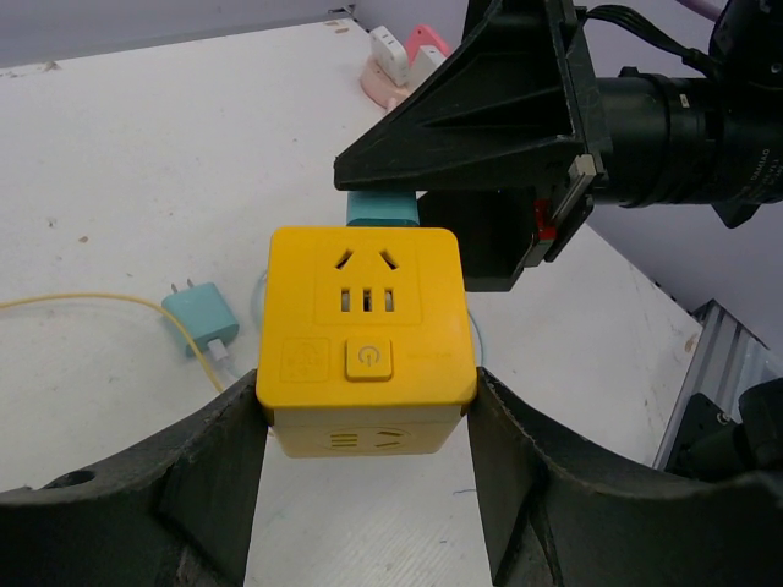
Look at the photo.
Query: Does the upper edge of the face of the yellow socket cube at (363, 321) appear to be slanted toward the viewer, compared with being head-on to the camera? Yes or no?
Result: No.
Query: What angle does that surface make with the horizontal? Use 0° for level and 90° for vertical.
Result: 19°.
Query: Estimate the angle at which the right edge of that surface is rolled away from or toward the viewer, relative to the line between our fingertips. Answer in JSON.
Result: {"direction": "away", "degrees": 5}
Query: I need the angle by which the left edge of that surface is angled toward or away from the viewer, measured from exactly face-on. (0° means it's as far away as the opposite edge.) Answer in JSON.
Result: {"direction": "toward", "degrees": 2}
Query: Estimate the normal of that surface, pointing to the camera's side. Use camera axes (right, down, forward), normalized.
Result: x=0.09, y=-0.45, z=-0.89
